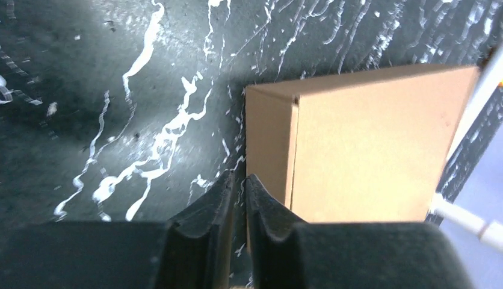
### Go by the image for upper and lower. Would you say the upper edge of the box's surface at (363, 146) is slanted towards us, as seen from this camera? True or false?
True.

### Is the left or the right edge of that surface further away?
Right.

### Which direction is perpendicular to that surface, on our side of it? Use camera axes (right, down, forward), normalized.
[0.54, 0.35, -0.77]

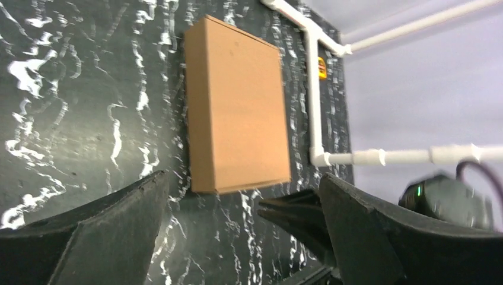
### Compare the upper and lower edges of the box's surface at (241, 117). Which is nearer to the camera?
Lower.

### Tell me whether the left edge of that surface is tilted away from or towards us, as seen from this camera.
Towards.

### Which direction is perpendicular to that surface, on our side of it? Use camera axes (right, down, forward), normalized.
[0.73, -0.11, -0.68]

